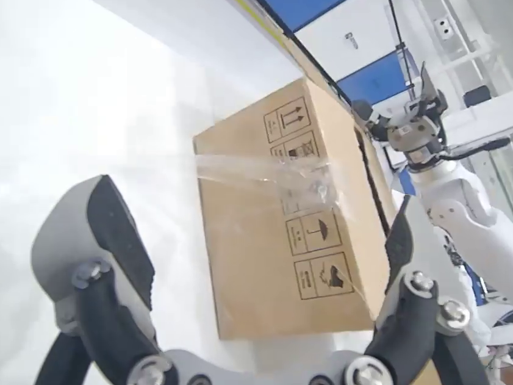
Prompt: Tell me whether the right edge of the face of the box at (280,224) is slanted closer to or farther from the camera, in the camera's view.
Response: closer

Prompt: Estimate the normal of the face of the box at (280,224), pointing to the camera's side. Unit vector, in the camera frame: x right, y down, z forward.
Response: x=-0.56, y=-0.15, z=-0.81

